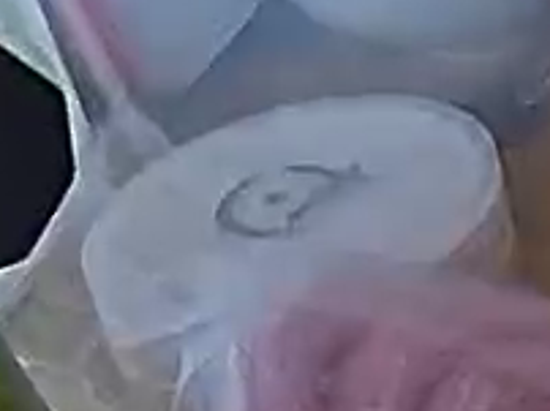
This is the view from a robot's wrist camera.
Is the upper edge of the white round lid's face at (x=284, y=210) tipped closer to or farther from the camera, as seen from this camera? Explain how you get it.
Normal (right, down, forward): (-0.29, -0.82, -0.49)
Result: Farther.
